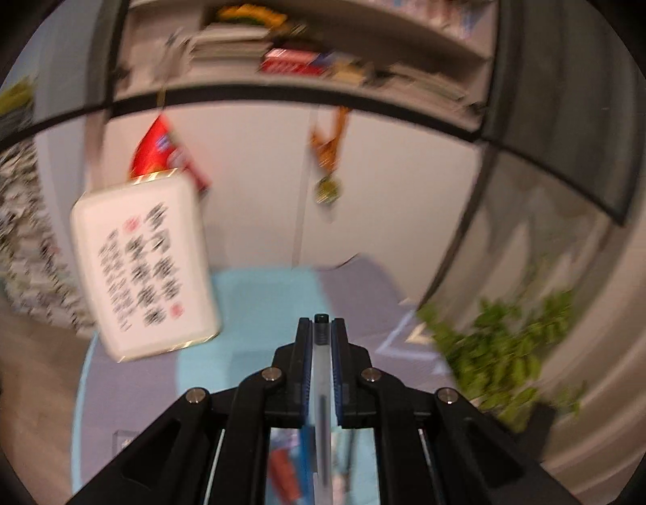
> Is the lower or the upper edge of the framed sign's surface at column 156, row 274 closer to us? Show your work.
Normal (right, down, forward): x=0.52, y=0.14, z=-0.84
Result: the upper edge
